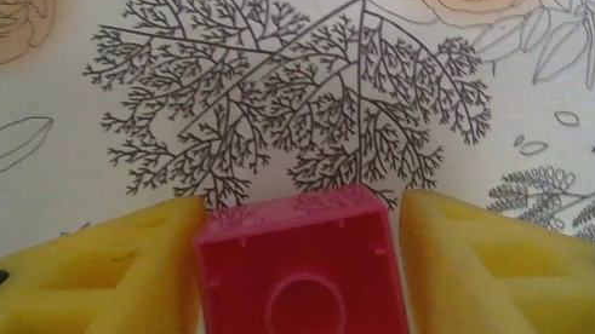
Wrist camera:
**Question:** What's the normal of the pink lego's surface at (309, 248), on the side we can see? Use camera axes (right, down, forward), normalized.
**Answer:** (0.04, 0.21, -0.98)

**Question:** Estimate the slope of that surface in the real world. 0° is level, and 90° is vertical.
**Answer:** 5 degrees.

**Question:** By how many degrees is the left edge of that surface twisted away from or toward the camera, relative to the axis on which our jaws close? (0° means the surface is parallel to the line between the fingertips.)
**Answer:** 3 degrees toward.

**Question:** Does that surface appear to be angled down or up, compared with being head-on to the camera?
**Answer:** Down.

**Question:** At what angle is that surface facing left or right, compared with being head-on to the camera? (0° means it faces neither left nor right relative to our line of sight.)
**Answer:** 4 degrees right.

